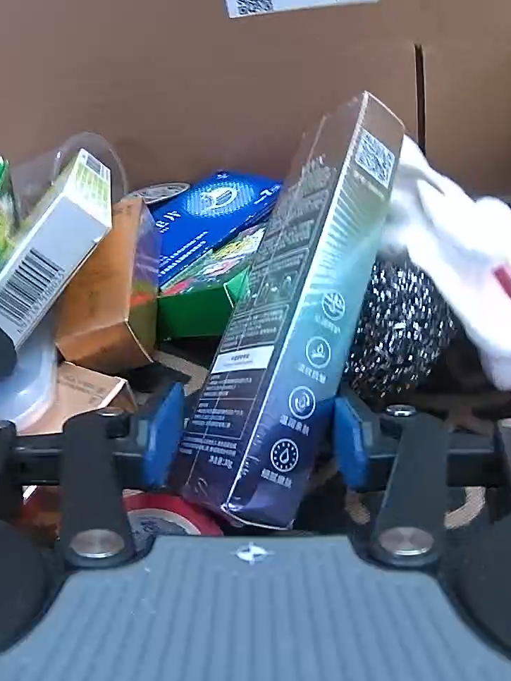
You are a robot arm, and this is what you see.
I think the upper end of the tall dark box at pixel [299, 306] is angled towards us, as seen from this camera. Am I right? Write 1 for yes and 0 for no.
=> 0
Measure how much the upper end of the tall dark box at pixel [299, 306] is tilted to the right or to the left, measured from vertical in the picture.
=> 18° right
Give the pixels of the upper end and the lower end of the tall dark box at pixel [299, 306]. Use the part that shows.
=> [367, 91] and [226, 519]
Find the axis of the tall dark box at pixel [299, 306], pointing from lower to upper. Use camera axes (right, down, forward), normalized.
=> [0.32, -0.87, 0.38]
